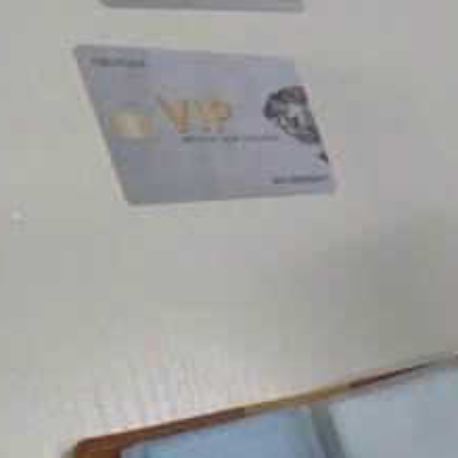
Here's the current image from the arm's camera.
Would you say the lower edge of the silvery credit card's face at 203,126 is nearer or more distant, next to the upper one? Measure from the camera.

Nearer.

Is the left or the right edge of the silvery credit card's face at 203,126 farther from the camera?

Right.

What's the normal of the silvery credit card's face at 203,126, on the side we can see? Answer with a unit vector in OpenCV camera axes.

[0.42, -0.43, -0.80]

